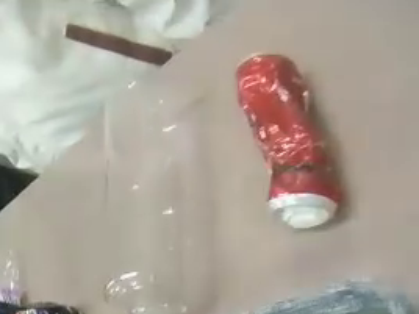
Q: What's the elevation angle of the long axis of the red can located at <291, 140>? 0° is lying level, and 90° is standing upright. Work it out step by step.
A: Ends: lower <317, 228>; upper <258, 54>
Axis, upper to lower (right, down, forward): x=0.18, y=0.81, z=-0.55
Up: x=-0.72, y=-0.35, z=-0.60
Result: 5°
